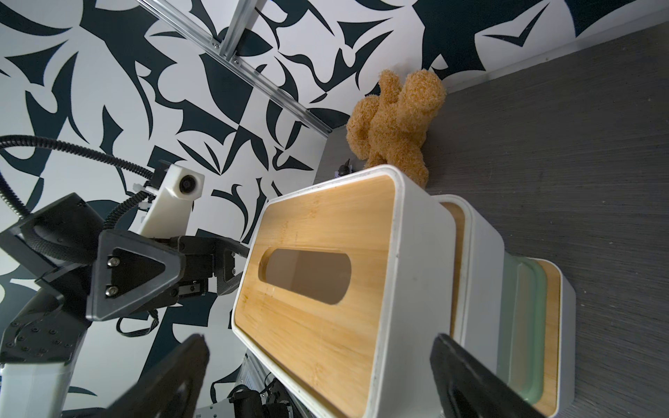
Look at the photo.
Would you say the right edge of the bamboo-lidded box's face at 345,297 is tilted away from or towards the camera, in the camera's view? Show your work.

Normal (right, down, forward): (-0.72, -0.35, -0.59)
Result: towards

